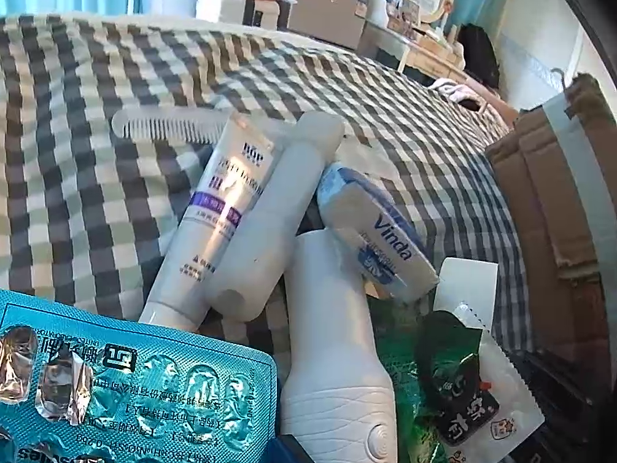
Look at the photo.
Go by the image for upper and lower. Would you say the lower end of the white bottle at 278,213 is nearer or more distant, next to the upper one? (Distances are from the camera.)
nearer
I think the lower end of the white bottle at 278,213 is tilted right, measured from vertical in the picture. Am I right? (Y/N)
N
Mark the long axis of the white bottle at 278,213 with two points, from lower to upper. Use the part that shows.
226,317 and 324,109
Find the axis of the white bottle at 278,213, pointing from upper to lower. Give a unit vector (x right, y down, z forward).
x=-0.29, y=0.68, z=-0.67
